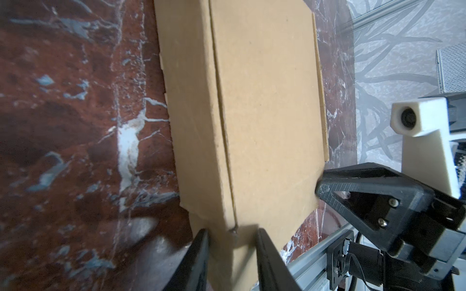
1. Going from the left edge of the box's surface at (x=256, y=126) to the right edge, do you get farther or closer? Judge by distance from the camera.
Farther
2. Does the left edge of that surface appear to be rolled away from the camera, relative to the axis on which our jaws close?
No
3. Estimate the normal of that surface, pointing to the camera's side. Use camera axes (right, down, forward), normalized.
(0.71, 0.00, -0.70)
